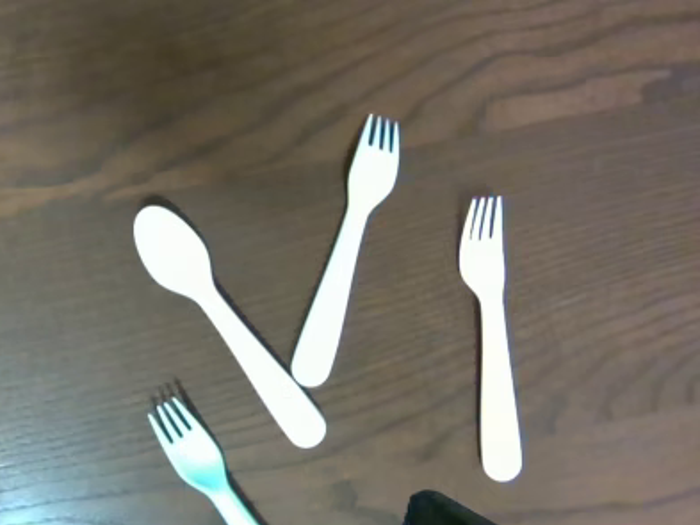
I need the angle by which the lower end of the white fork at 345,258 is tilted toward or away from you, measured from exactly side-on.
14° toward

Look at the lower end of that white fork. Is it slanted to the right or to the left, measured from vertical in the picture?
left

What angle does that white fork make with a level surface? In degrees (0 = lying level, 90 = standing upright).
1°

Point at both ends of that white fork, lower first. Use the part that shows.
305,386 and 388,118

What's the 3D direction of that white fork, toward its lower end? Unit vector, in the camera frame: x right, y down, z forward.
(-0.26, 0.94, -0.22)

